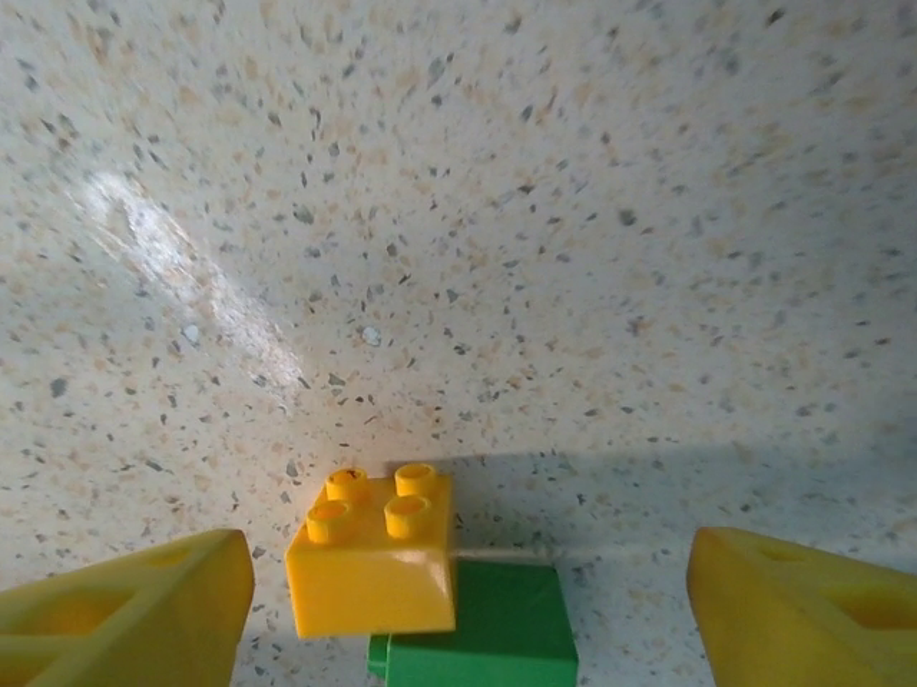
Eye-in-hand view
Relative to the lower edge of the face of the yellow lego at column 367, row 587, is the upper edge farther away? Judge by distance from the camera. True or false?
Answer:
False
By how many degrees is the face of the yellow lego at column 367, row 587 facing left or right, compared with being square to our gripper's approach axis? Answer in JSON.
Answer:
{"direction": "left", "degrees": 2}
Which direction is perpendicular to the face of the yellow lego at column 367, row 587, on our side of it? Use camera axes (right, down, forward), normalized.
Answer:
[-0.05, 0.17, -0.98]
